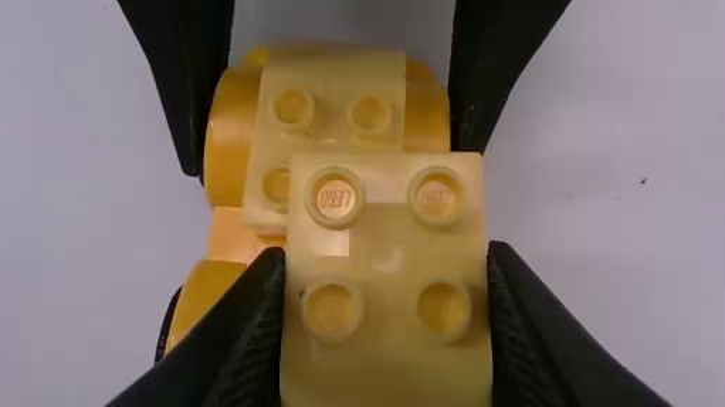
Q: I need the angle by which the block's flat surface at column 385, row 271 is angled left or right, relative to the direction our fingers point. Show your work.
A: Normal (right, down, forward): (-0.02, -0.11, -0.99)
Fingers: (0.04, -0.63, 0.78)
Result: 3 degrees right
